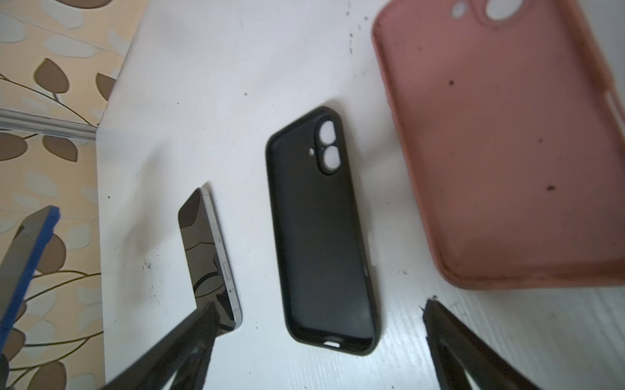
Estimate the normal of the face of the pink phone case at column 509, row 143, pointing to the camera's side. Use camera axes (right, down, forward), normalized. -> [-0.64, -0.02, -0.77]
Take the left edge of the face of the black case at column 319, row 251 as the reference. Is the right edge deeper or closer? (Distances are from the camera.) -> closer
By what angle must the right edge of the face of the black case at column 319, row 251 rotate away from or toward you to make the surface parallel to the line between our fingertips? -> turn it 37° away from me
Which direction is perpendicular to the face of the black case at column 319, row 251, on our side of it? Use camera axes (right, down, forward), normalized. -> [-0.62, -0.02, -0.79]
